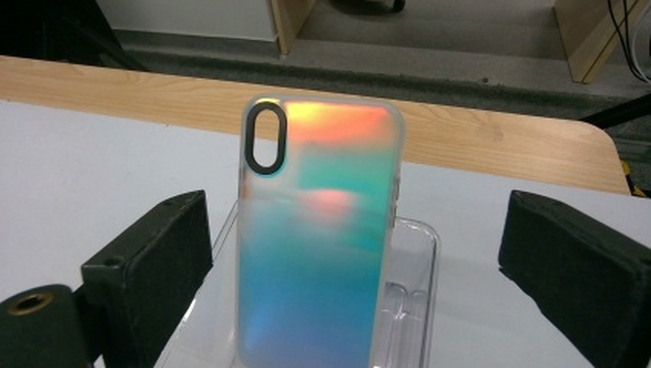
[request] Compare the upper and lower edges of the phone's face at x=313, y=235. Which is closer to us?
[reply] the upper edge
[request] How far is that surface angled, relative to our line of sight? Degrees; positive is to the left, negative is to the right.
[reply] 13
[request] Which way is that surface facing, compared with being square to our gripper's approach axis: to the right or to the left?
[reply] to the left
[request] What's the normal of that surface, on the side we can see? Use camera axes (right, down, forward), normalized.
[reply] x=-0.18, y=0.18, z=-0.97
